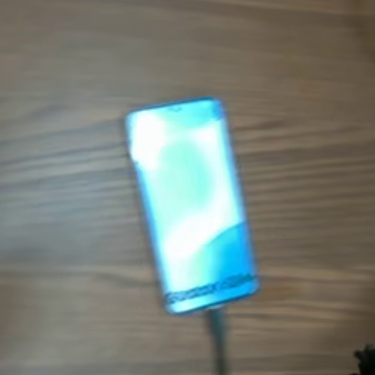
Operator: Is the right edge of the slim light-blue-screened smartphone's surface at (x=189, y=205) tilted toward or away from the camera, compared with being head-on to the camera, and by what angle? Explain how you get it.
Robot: Normal (right, down, forward): x=0.38, y=-0.06, z=-0.92
Result: away from the camera by 23 degrees
